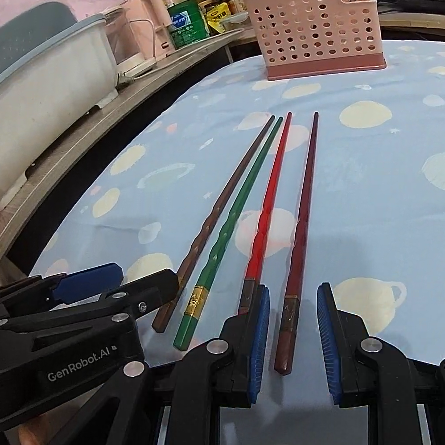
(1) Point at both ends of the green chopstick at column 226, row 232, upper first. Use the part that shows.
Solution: column 281, row 117 and column 179, row 349
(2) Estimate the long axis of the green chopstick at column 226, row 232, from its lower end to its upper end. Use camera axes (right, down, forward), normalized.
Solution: x=0.36, y=-0.75, z=0.55
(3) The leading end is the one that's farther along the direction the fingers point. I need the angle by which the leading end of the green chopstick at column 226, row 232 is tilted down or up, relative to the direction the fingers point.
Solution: 36 degrees up
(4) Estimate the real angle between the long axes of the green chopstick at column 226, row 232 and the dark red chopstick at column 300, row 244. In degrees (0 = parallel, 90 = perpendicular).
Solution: 5 degrees
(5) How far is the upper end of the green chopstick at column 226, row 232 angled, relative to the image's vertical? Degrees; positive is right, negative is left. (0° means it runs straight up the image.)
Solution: 24
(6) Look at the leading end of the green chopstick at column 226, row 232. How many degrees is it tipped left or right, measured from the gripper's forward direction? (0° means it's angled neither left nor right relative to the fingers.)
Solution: 15 degrees right
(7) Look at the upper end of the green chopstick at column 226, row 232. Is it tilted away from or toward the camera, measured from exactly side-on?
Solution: away
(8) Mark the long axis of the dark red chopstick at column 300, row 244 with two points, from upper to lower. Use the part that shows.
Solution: column 316, row 112 and column 281, row 375
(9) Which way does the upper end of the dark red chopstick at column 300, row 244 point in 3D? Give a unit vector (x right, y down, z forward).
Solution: x=0.28, y=-0.75, z=0.60
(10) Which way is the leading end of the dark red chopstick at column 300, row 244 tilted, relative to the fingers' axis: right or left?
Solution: right
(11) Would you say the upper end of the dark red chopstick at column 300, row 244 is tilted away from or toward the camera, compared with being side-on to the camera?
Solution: away
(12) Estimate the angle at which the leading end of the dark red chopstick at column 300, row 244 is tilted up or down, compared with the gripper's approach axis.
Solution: 35 degrees up
